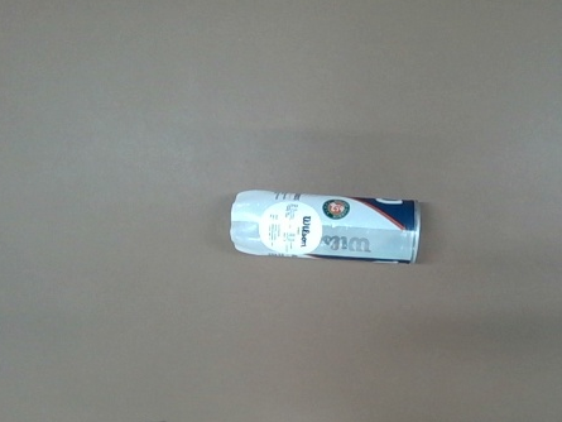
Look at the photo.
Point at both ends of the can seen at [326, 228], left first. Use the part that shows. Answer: [230, 222] and [419, 233]
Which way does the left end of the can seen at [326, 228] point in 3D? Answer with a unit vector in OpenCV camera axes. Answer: (-0.99, -0.05, 0.15)
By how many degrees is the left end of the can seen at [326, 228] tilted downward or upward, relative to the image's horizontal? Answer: 3° up
